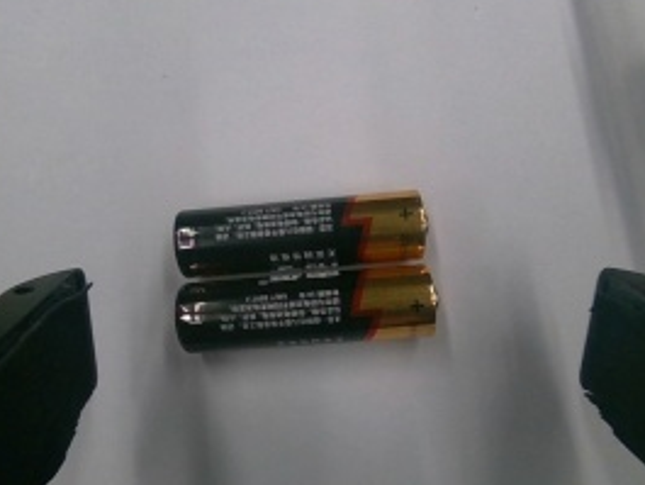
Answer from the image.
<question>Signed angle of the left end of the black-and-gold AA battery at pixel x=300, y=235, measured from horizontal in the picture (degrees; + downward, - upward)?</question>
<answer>4</answer>
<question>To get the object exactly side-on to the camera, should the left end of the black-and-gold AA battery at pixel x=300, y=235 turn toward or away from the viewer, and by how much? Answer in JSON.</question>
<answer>{"turn": "toward", "degrees": 2}</answer>
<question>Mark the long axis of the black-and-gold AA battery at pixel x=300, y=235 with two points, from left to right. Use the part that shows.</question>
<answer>x=174, y=245 and x=427, y=226</answer>
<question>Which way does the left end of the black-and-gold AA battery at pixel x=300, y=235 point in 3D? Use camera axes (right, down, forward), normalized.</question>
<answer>[-1.00, 0.07, 0.00]</answer>
